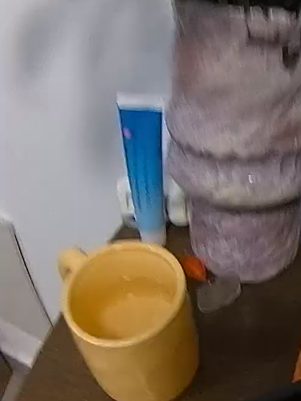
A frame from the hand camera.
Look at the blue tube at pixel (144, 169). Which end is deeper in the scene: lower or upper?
lower
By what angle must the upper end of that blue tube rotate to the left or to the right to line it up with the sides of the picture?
turn it 5° right
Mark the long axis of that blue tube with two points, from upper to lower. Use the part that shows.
(140, 91) and (154, 247)
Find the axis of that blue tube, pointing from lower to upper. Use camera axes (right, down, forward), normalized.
x=-0.12, y=-0.84, z=-0.53
